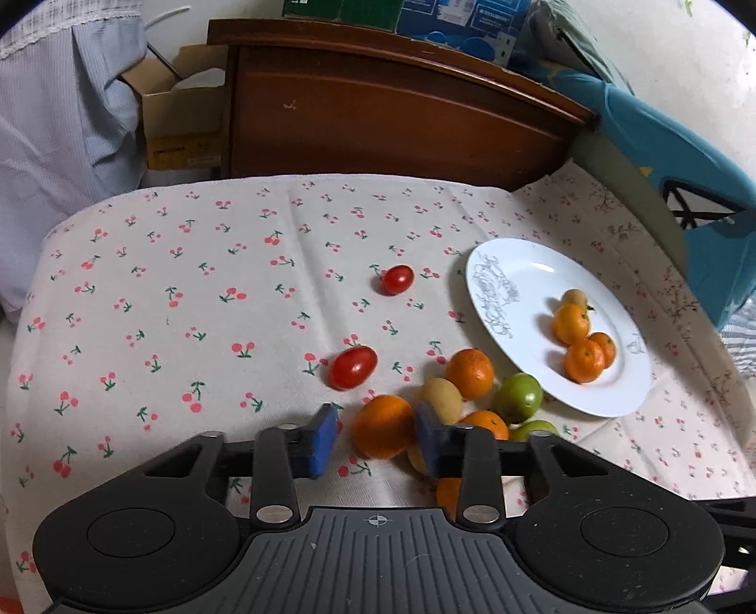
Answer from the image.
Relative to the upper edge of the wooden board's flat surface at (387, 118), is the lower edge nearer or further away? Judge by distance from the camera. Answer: Further away.
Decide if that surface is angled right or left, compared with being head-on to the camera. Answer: Right.
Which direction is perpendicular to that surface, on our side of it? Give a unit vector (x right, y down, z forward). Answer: (0.20, 0.75, -0.63)
